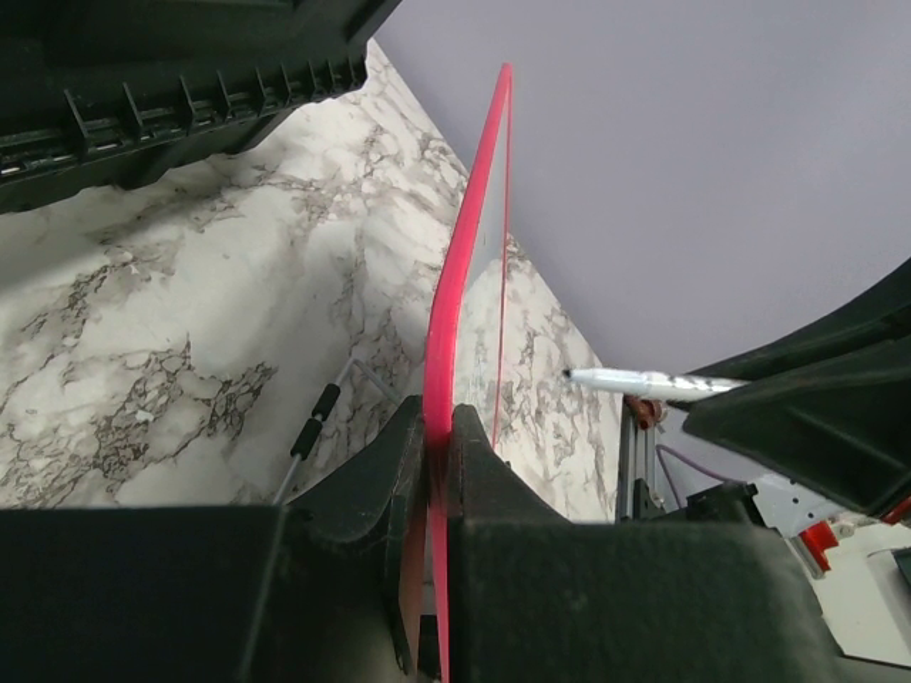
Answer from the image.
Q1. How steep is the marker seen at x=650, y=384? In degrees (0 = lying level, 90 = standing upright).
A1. 42 degrees

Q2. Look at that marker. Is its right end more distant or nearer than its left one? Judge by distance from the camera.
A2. More distant

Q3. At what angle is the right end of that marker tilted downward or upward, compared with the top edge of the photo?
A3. 5 degrees downward

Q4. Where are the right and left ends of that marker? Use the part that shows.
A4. x=745, y=393 and x=563, y=376

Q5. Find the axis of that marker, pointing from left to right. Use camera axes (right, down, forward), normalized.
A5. x=0.99, y=0.09, z=0.07

